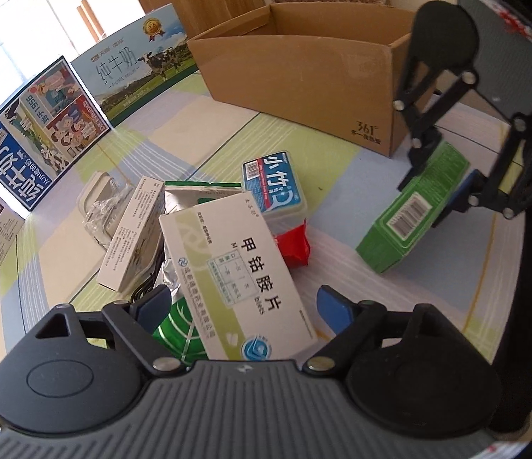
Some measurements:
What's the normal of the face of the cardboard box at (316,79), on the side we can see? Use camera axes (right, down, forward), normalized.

[-0.66, 0.71, -0.24]

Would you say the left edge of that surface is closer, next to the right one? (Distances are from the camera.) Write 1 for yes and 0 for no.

0

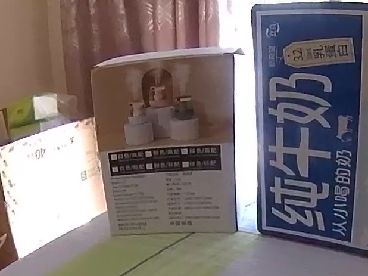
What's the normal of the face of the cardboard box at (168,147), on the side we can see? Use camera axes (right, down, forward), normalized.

[-0.27, 0.16, -0.95]

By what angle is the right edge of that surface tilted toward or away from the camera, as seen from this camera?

18 degrees toward

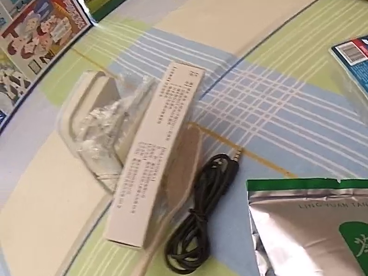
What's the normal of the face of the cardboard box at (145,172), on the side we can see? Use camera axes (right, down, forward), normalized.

[-0.06, -0.41, -0.91]

